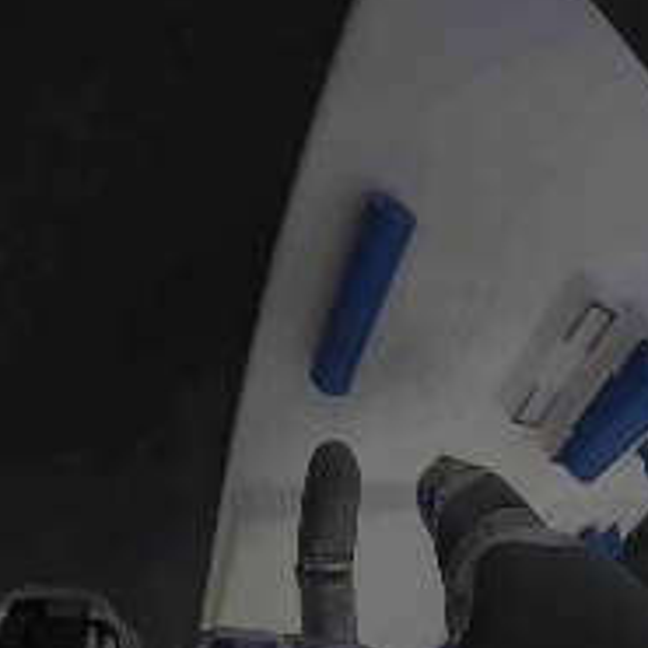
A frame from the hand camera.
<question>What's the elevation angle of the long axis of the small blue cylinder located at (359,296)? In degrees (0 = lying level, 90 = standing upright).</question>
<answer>1 deg</answer>
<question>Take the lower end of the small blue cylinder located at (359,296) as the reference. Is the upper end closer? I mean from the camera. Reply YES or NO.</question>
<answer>YES</answer>
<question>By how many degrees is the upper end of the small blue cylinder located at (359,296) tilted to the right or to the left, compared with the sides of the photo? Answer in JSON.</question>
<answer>{"direction": "right", "degrees": 20}</answer>
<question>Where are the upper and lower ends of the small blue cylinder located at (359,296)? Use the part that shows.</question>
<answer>(396,199) and (325,393)</answer>
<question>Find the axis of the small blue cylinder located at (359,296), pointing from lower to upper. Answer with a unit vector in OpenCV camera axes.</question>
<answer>x=0.33, y=-0.82, z=-0.46</answer>
